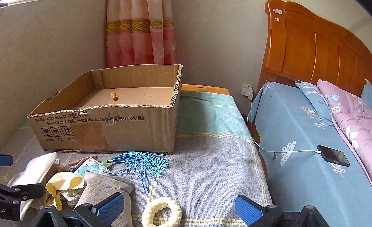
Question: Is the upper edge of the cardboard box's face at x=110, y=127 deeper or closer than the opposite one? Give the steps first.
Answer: Normal (right, down, forward): [0.00, 0.50, -0.87]
Result: Closer.

